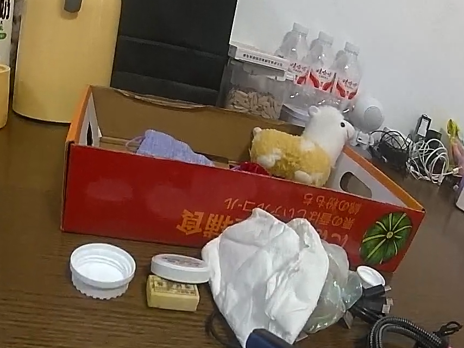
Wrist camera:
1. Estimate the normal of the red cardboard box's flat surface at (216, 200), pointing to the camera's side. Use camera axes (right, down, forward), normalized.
(0.24, 0.44, -0.87)
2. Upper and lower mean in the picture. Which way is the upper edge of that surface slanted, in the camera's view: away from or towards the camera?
towards the camera
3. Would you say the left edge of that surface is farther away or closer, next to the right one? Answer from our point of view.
closer
